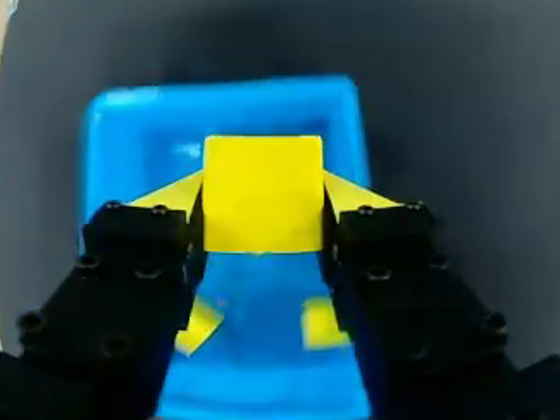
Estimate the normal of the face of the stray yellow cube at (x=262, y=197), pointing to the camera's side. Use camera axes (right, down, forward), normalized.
x=0.04, y=0.06, z=-1.00
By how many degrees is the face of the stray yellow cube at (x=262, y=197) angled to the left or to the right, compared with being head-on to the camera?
0 deg.
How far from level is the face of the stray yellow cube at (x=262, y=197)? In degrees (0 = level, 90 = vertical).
6 deg.
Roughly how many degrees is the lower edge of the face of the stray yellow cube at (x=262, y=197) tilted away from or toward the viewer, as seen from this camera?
1 deg away from the viewer.
